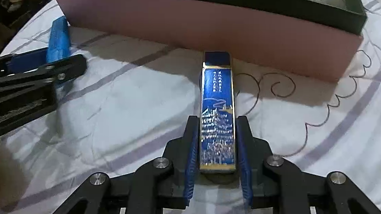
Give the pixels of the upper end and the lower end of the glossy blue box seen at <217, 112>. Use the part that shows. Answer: <216, 51> and <217, 172>
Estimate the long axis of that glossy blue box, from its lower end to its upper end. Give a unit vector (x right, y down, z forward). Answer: x=0.05, y=-0.89, z=0.45
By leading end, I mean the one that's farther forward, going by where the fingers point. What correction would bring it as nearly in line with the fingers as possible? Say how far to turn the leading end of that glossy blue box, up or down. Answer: turn it down by 39°
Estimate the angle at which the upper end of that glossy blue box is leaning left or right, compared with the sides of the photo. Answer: left by 1°
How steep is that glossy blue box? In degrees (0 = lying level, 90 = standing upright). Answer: 1°
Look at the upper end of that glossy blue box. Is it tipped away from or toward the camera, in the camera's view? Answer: away from the camera
